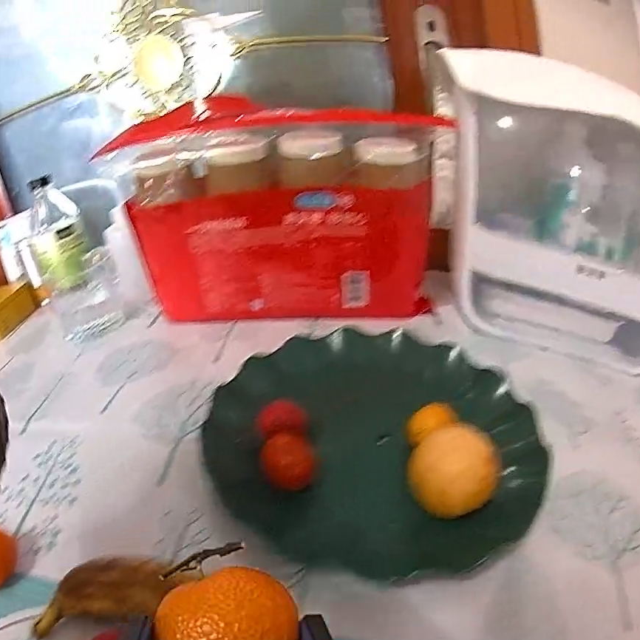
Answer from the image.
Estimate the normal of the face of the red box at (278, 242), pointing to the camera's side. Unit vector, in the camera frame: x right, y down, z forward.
[0.01, 0.57, -0.82]
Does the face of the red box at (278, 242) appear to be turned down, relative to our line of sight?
yes
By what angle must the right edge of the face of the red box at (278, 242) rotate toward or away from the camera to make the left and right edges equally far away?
turn it away from the camera by 3°
